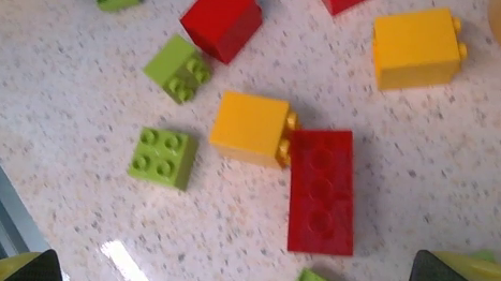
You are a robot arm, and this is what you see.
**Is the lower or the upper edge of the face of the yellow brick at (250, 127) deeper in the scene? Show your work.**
Normal (right, down, forward): (-0.23, -0.30, -0.93)
Result: upper

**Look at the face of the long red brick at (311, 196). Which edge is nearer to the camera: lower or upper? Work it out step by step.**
Normal (right, down, forward): (-0.21, -0.30, -0.93)
Result: lower

